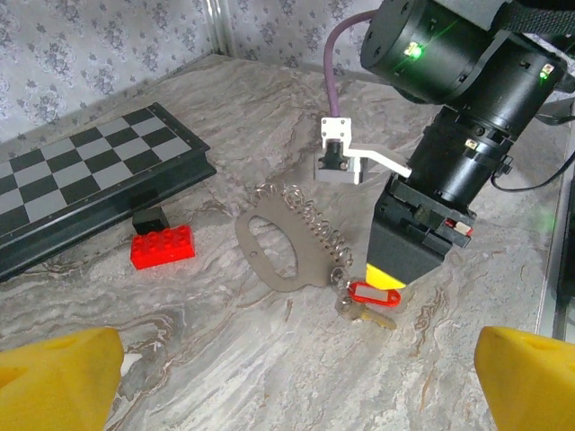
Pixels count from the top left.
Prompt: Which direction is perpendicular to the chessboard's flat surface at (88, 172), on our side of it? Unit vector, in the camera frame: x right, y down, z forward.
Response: x=-0.08, y=-0.70, z=-0.71

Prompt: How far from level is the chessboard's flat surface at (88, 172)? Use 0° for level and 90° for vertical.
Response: 0 degrees

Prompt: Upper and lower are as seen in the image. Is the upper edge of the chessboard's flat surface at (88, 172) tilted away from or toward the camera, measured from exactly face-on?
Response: away from the camera

